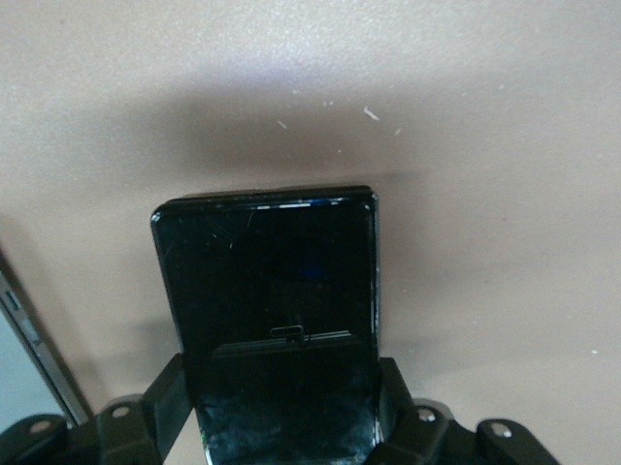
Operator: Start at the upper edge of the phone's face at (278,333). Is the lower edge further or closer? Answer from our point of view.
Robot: Further
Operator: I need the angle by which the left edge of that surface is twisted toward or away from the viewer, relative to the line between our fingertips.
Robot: 0 deg
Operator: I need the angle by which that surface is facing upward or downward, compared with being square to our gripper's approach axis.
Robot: 11 deg down
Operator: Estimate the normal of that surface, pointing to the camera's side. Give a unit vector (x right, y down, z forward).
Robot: x=0.00, y=0.30, z=-0.95
